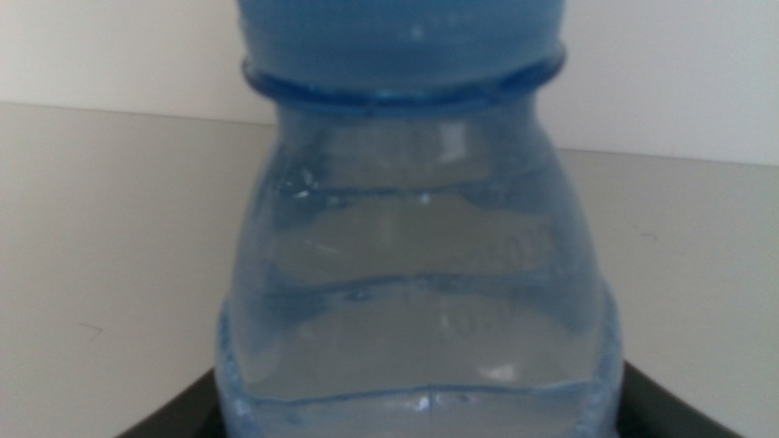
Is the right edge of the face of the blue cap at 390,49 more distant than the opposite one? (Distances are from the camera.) No.
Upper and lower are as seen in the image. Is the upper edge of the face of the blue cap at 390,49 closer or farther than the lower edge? Closer.
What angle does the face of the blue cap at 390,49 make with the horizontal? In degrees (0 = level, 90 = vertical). 80 degrees.
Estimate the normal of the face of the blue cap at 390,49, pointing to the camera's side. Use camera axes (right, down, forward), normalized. [-0.28, 0.67, -0.69]
